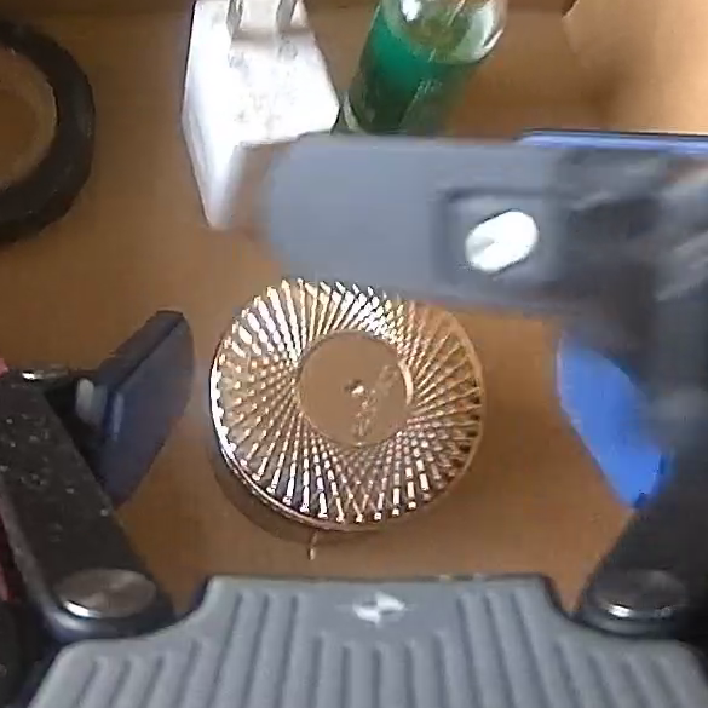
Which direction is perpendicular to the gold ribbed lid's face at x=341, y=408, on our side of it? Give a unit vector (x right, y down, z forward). (0.20, -0.20, -0.96)
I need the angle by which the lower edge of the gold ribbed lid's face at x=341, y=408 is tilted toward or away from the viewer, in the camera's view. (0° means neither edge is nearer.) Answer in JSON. {"direction": "toward", "degrees": 8}
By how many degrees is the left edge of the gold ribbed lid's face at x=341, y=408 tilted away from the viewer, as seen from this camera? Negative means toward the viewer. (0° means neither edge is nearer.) -11
